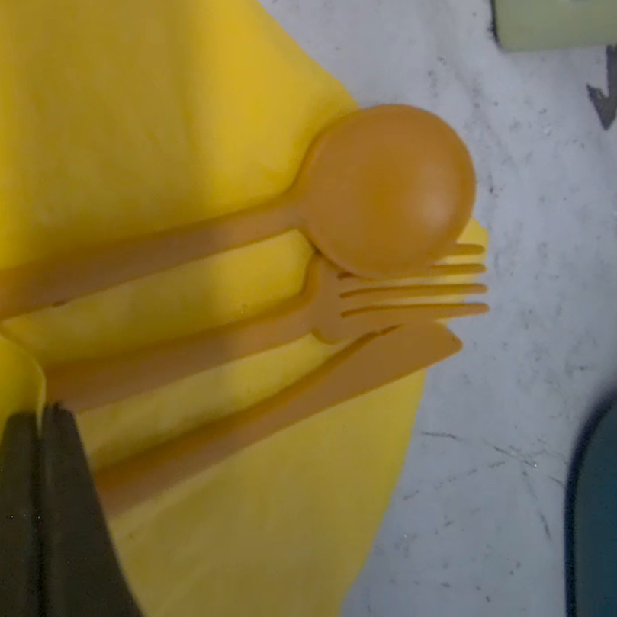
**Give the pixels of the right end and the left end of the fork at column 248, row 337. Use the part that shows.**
column 495, row 267 and column 48, row 394

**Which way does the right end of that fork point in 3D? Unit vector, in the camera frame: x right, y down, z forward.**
x=0.67, y=-0.23, z=0.71

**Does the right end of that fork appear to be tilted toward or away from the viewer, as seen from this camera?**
Away from the viewer.

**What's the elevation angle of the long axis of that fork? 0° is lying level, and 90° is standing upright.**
0°.

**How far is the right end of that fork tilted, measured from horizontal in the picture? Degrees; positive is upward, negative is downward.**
16

